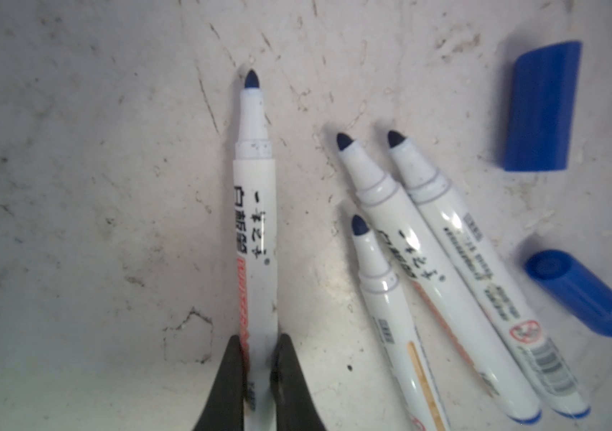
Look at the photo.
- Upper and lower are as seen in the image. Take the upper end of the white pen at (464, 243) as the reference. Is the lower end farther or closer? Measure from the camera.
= Farther
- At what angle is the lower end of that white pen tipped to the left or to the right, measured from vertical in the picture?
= 33° to the right
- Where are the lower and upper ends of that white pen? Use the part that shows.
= (578, 418) and (392, 130)
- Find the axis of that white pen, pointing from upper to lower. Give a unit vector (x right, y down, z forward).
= (0.59, 0.77, 0.25)
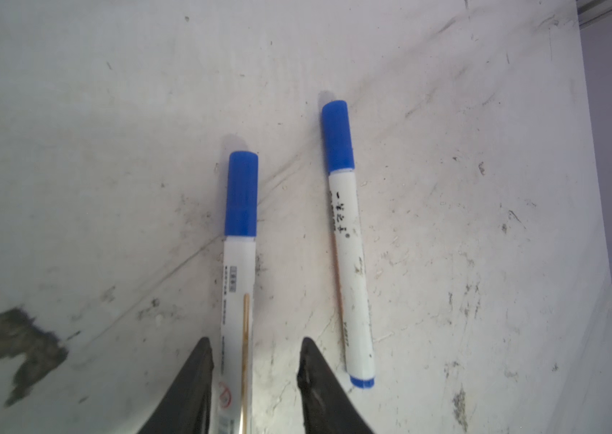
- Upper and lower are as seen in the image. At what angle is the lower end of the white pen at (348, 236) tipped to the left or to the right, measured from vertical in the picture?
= 6° to the right
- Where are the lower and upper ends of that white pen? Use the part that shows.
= (363, 388) and (334, 101)
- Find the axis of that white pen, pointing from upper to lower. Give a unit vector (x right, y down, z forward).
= (0.10, 1.00, -0.02)
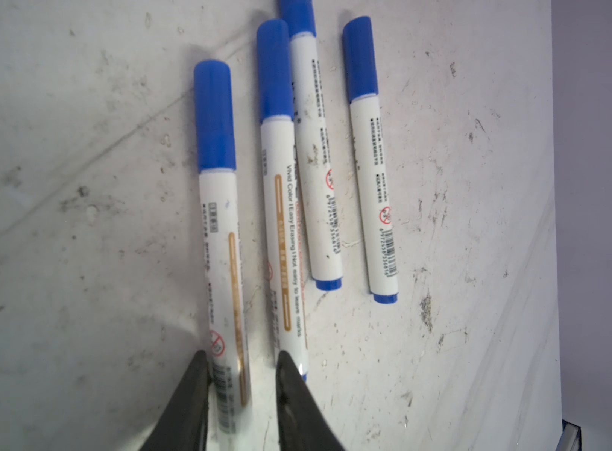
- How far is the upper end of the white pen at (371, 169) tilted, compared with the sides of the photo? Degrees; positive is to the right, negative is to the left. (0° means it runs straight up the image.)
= -6
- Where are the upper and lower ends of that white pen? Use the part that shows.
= (355, 18) and (385, 303)
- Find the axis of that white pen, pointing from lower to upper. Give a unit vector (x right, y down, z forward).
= (-0.13, -0.98, -0.16)
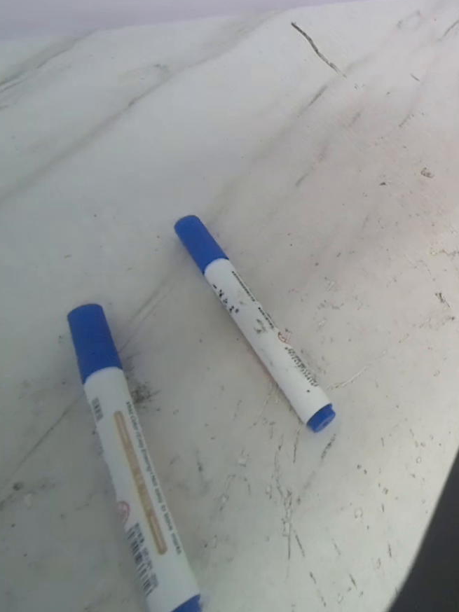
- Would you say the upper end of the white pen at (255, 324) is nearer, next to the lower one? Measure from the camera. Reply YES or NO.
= NO
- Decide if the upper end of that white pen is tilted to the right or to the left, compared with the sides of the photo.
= To the left
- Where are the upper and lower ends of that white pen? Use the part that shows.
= (180, 219) and (327, 423)
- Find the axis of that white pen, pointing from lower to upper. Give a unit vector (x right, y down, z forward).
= (-0.50, -0.72, 0.48)
